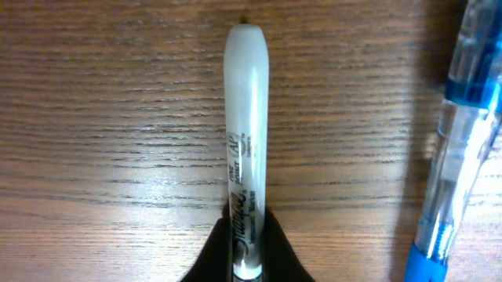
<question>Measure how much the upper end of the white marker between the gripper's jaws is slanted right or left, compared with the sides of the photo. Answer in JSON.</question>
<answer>{"direction": "none", "degrees": 0}</answer>
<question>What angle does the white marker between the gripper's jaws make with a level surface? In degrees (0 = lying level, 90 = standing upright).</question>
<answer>6 deg</answer>
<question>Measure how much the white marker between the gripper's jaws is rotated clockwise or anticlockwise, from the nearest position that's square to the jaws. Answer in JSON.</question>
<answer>{"direction": "anticlockwise", "degrees": 1}</answer>
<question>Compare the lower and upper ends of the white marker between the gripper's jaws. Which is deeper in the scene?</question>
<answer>lower</answer>
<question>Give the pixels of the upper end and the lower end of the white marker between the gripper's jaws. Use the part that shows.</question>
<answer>(245, 24) and (247, 280)</answer>
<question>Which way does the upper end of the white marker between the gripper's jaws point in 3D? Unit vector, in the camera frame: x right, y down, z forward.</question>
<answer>[0.00, -0.91, -0.42]</answer>
